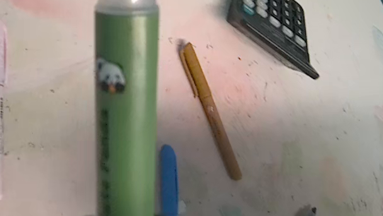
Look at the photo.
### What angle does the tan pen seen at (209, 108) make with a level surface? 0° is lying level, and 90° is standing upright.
2°.

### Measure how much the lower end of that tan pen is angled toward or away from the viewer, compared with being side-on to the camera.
2° toward.

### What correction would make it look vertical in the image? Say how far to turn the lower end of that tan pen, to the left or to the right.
Turn it 22° left.

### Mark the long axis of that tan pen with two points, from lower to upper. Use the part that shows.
(238, 180) and (183, 44)

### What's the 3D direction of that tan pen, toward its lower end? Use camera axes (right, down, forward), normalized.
[0.38, 0.92, -0.06]

